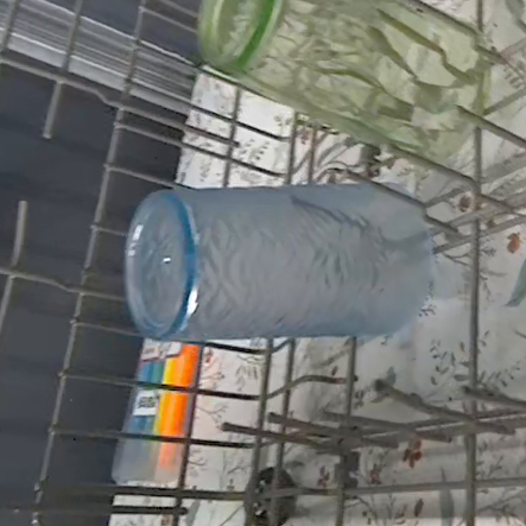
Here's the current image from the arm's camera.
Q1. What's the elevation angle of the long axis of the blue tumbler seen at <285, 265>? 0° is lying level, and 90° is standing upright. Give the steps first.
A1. Ends: left <124, 266>; right <432, 264>
Axis, right to left (right, down, forward): x=-0.90, y=-0.01, z=-0.44
Up: x=-0.87, y=-0.24, z=-0.43
Result: 77°.

